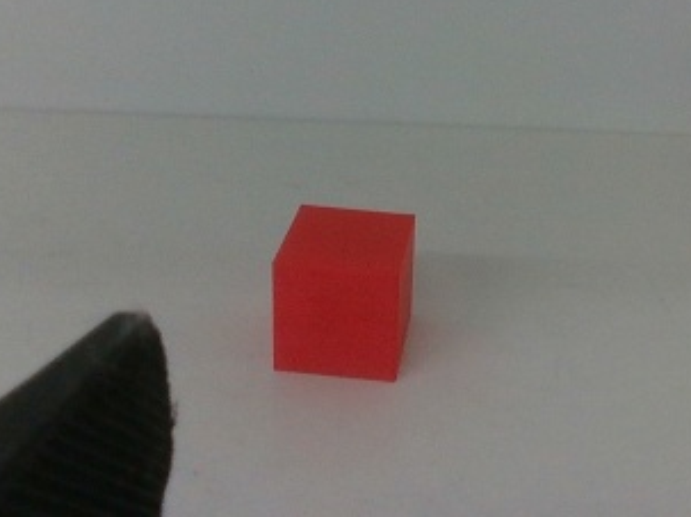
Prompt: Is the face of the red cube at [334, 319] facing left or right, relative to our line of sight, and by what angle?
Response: left by 12 degrees

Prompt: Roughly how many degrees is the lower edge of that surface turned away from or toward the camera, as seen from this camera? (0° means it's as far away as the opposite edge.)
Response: away by 34 degrees

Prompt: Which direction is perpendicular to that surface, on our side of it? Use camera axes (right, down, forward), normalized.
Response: x=-0.17, y=0.50, z=-0.85

